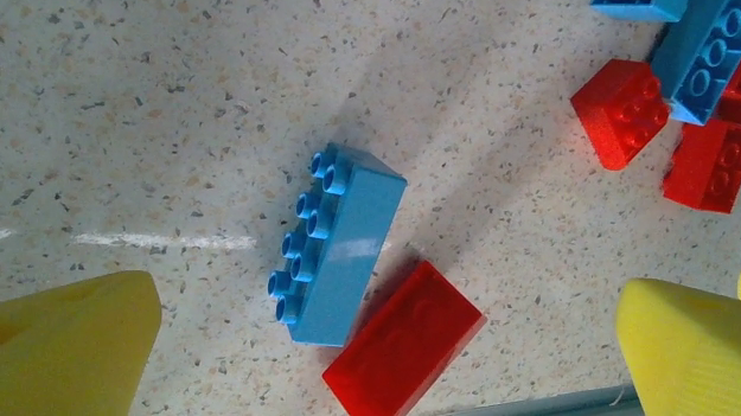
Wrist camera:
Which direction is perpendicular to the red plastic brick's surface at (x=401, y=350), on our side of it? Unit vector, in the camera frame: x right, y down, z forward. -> (-0.39, -0.36, -0.85)
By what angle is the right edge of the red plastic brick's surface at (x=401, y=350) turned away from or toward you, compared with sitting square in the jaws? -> 21° toward
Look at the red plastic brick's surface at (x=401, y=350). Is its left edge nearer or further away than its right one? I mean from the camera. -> further away
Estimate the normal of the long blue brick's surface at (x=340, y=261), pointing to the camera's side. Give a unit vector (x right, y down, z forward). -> (0.33, 0.37, -0.87)
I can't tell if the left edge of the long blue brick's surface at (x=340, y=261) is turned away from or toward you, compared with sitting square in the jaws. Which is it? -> toward
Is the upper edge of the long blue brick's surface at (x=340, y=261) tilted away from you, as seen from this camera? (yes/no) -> no
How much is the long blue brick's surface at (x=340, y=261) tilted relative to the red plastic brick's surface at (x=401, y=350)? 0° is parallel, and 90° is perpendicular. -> 62°
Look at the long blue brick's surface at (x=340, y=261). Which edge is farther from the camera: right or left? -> right
